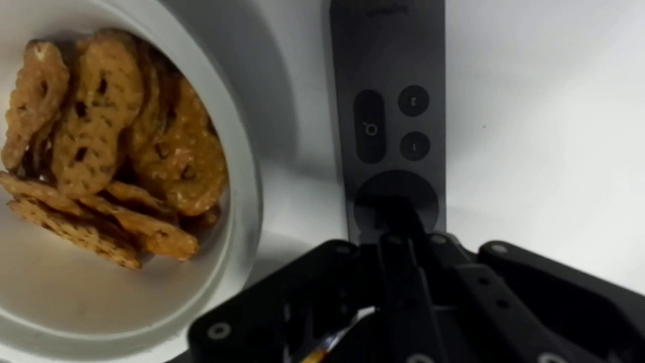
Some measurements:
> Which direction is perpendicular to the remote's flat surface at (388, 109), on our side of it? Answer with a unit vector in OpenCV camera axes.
x=-0.04, y=0.27, z=-0.96
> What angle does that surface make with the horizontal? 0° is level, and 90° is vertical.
3°
